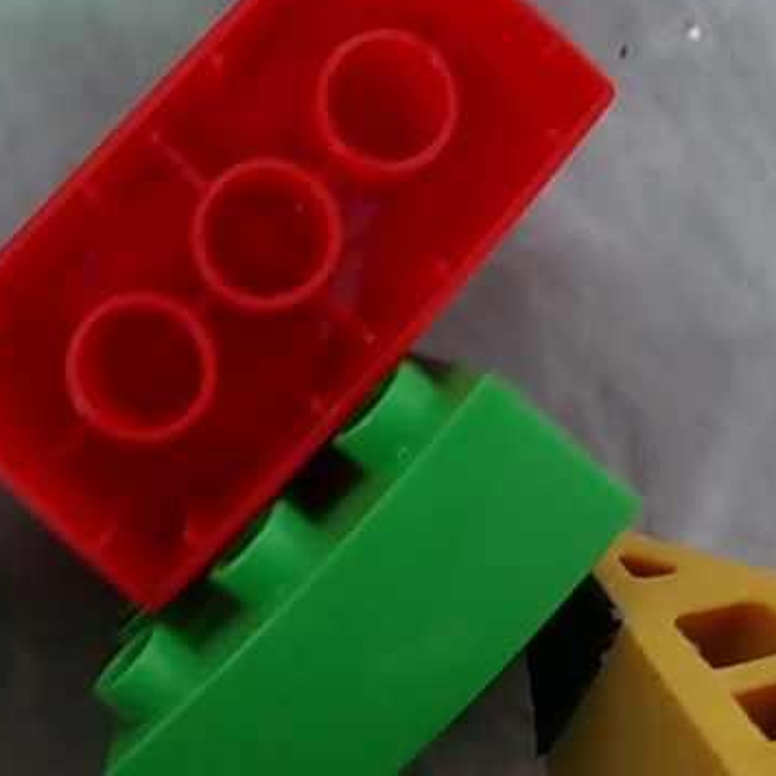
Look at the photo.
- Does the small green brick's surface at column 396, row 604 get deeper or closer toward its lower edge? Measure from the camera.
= Deeper
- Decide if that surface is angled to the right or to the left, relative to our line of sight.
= To the right
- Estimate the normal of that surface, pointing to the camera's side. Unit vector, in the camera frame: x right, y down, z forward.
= (0.18, 0.10, -0.98)
